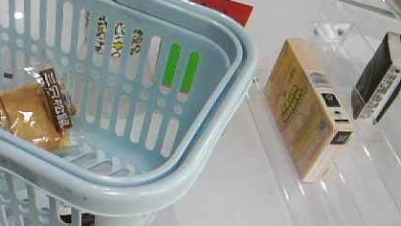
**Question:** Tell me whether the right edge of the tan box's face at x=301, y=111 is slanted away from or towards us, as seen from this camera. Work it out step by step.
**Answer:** Normal (right, down, forward): (-0.95, -0.03, -0.31)
Result: towards

